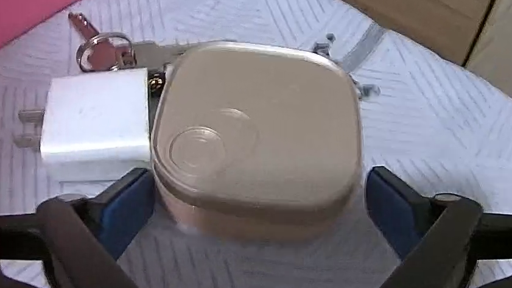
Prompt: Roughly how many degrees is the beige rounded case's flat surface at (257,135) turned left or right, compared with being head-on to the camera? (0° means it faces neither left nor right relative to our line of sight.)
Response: 6° right

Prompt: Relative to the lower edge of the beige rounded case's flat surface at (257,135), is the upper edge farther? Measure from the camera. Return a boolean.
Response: true

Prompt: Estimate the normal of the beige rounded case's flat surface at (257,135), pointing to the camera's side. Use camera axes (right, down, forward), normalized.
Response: [0.08, -0.56, -0.83]

